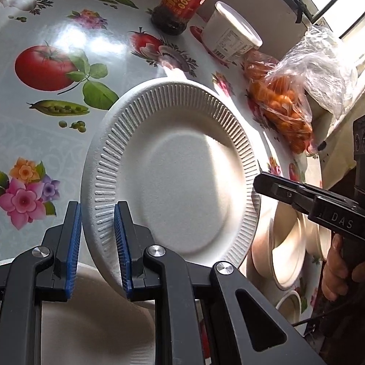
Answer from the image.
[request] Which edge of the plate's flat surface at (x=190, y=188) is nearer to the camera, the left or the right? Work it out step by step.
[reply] Normal (right, down, forward): x=0.63, y=-0.10, z=-0.77
Result: the left edge
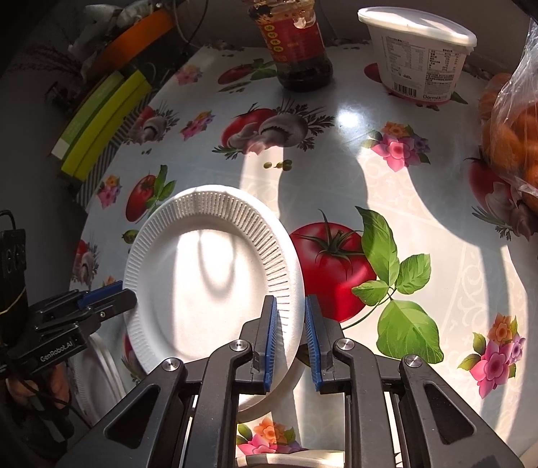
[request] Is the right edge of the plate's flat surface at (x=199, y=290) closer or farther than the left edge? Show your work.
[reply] Normal (right, down, forward): x=-0.36, y=-0.29, z=-0.89
Result: closer
